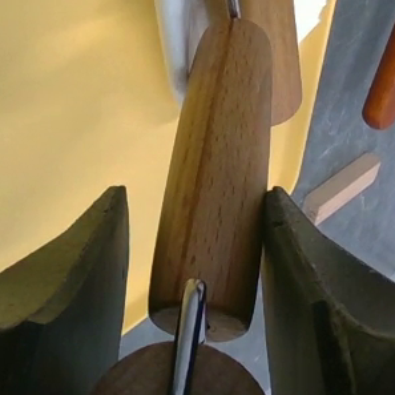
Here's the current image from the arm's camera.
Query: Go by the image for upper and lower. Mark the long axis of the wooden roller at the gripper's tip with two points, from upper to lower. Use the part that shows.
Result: <240, 20> and <196, 337>
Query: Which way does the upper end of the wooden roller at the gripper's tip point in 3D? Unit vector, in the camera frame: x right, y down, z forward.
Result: [0.13, -0.82, 0.56]
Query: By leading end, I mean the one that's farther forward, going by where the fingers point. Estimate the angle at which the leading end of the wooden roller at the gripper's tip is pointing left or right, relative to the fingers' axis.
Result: Right by 8°.
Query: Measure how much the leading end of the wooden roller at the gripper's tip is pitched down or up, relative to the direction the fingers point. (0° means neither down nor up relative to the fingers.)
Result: Down by 1°.
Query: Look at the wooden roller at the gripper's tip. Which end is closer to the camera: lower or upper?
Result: Lower.
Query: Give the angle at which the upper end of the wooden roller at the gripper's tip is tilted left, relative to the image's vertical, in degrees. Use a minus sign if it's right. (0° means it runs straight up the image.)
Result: -8
